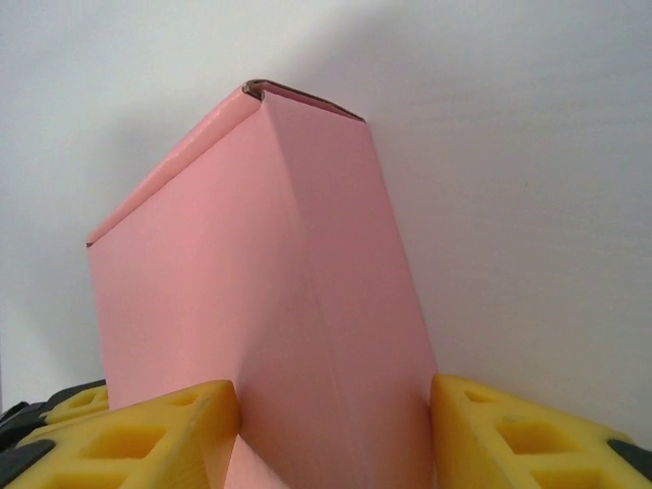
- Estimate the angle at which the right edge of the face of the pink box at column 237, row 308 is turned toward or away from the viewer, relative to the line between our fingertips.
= Toward by 40 degrees
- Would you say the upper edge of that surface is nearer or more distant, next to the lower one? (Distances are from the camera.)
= Nearer
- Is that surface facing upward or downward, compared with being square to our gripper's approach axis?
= Up
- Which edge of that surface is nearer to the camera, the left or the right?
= Right
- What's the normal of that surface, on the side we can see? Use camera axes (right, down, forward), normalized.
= x=-0.66, y=0.08, z=-0.75
